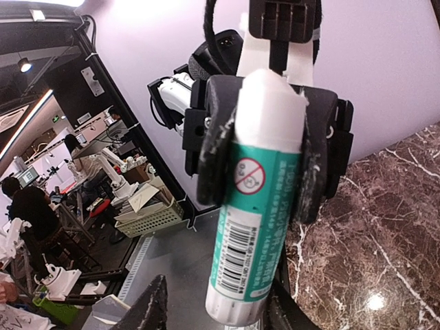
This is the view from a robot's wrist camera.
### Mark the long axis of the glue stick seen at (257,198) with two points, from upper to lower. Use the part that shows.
(273,70) and (232,325)

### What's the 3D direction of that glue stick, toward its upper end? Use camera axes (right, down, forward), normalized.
[0.11, -0.98, -0.16]

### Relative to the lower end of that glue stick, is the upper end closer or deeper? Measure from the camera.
closer

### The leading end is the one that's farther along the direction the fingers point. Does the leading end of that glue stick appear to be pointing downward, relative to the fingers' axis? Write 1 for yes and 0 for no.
0

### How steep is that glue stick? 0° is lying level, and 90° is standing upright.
53 deg

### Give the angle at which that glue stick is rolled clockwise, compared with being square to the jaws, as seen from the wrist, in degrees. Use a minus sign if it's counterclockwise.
7

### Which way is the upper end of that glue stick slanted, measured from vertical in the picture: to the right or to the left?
to the right

